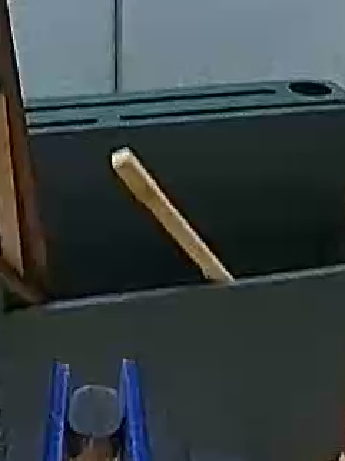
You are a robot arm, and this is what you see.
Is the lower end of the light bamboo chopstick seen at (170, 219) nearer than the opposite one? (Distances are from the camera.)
no
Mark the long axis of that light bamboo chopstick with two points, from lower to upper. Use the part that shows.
(227, 285) and (113, 152)
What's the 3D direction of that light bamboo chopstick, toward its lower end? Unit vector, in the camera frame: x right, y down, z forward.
[0.46, 0.53, 0.71]
